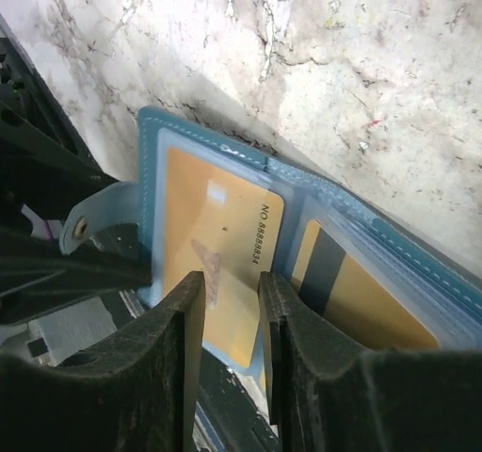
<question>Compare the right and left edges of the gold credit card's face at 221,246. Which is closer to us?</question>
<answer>Right</answer>
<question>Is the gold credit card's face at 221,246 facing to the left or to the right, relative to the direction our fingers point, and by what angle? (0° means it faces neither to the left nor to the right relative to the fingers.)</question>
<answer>Left by 39 deg</answer>
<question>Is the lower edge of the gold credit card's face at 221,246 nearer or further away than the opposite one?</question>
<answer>Further away</answer>
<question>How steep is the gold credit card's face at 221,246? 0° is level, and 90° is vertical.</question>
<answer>15 deg</answer>
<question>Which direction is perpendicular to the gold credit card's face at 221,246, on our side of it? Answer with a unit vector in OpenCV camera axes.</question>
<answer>(-0.60, 0.32, -0.73)</answer>
